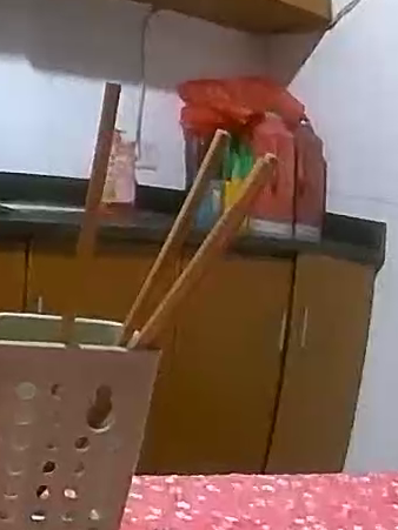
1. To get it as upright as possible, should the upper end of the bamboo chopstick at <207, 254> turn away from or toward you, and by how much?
turn it 7° away from me
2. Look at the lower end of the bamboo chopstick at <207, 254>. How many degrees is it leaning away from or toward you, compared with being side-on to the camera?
8° away
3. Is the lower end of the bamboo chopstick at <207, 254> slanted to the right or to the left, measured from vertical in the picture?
left
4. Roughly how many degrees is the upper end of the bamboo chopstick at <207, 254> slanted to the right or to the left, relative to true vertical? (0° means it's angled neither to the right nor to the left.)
31° right
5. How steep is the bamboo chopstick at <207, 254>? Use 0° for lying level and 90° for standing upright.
59°
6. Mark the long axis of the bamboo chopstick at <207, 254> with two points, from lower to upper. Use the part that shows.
<135, 350> and <273, 156>
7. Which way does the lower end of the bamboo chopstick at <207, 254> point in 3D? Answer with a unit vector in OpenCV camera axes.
x=-0.61, y=0.78, z=0.16
